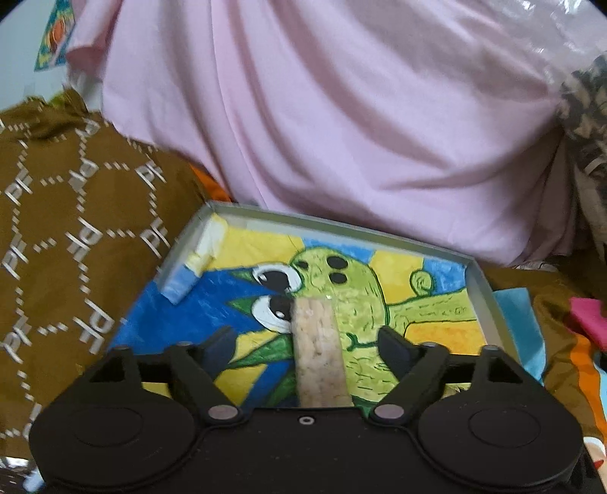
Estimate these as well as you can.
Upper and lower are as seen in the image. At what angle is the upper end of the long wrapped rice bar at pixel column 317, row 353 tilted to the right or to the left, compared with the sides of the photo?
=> To the left by 7°
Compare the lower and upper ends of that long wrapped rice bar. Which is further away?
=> The upper end
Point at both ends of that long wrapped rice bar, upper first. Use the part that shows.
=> column 310, row 295 and column 324, row 411
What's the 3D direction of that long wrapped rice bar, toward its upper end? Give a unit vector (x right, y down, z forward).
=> [-0.07, -0.63, 0.77]
